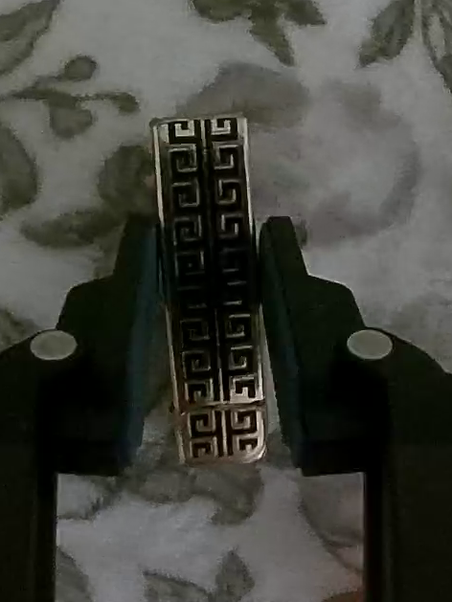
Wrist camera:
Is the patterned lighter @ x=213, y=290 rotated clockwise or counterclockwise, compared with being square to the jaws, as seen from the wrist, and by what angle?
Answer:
Counterclockwise by 5°
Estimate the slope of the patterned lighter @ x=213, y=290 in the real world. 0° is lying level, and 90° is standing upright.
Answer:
8°
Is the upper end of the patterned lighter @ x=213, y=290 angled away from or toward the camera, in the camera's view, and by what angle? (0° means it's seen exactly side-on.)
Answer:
Toward by 15°
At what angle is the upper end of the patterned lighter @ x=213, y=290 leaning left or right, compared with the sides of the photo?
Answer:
Left by 4°
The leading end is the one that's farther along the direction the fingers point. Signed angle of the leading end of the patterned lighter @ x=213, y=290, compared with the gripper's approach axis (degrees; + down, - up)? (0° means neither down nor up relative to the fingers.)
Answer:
-68
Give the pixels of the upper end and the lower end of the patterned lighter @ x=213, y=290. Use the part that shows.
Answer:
x=200, y=116 and x=225, y=463
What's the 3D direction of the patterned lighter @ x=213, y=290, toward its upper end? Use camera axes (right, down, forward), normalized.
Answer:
(-0.07, -0.97, -0.25)
